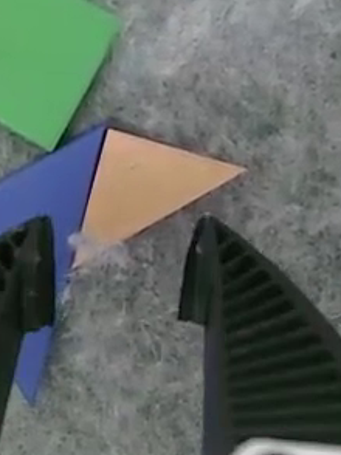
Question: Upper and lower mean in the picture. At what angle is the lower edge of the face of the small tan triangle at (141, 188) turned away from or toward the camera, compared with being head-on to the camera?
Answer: away from the camera by 6 deg

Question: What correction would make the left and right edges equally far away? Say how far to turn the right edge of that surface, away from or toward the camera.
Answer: turn it toward the camera by 13 deg

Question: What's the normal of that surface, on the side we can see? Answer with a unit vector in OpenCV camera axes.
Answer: [0.26, 0.16, -0.95]

